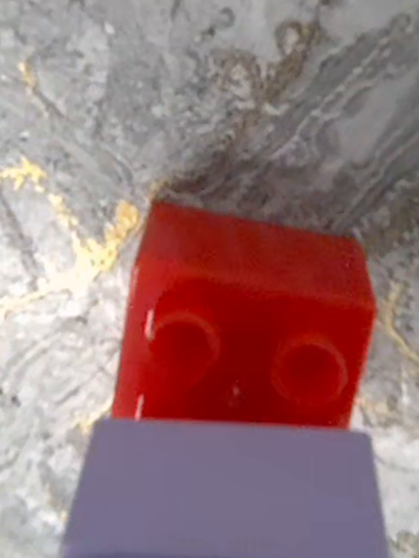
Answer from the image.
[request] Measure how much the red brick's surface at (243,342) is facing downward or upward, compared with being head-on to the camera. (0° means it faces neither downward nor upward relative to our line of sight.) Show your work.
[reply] Normal (right, down, forward): x=0.01, y=0.36, z=-0.93
Result: down by 25°
